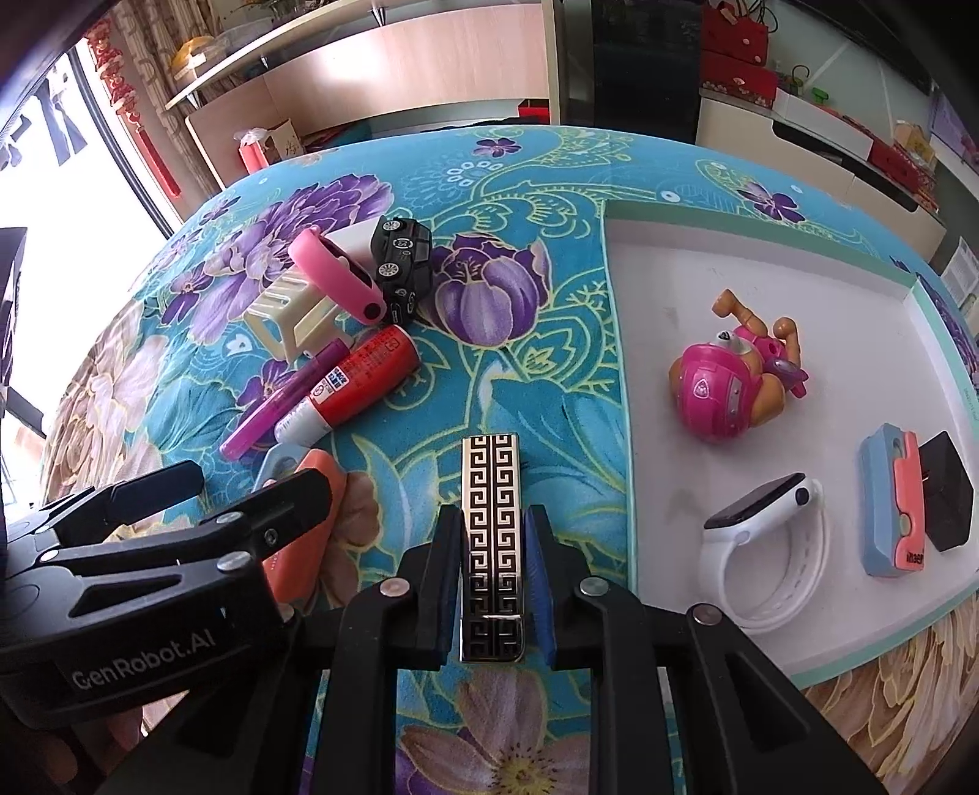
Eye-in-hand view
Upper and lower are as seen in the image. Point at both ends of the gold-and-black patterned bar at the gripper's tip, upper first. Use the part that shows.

(489, 434) and (494, 662)

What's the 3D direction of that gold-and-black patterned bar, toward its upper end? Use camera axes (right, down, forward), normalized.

(-0.02, -0.86, 0.51)

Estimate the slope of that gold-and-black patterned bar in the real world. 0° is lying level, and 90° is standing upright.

0 degrees

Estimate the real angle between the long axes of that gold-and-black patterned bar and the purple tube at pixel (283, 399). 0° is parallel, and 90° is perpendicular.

47 degrees

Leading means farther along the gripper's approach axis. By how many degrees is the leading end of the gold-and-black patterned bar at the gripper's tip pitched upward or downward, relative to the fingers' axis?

48 degrees upward

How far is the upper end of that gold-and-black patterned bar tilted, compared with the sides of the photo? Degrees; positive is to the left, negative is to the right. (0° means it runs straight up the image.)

1

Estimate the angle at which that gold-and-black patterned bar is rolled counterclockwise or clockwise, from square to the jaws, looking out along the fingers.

1 degree counterclockwise

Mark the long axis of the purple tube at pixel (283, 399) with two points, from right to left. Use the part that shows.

(345, 343) and (225, 458)

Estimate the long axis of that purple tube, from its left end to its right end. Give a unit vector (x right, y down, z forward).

(0.72, -0.65, 0.26)

